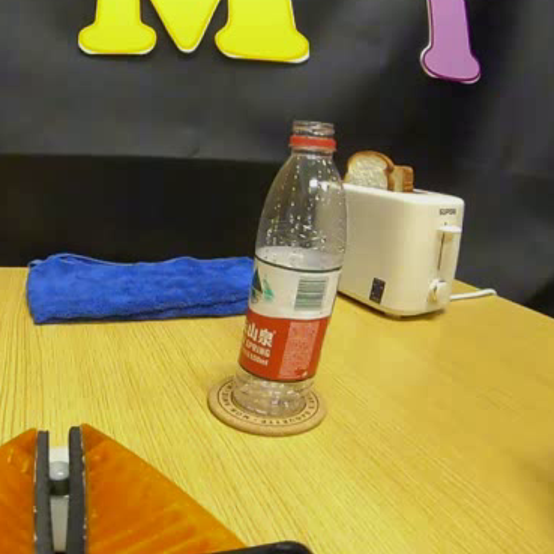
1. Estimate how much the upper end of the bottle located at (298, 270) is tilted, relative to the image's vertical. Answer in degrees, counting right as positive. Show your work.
Ends: upper (311, 121); lower (266, 416)
Result: 9
